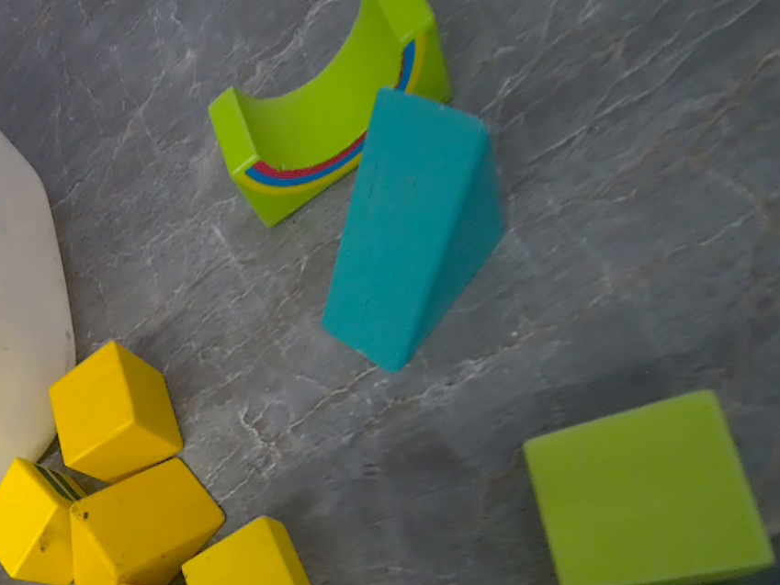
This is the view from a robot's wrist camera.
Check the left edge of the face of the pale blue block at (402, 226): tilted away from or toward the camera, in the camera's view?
away
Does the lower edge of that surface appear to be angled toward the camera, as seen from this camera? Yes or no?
no
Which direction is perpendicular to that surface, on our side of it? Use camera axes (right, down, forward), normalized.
x=-0.57, y=0.22, z=-0.80
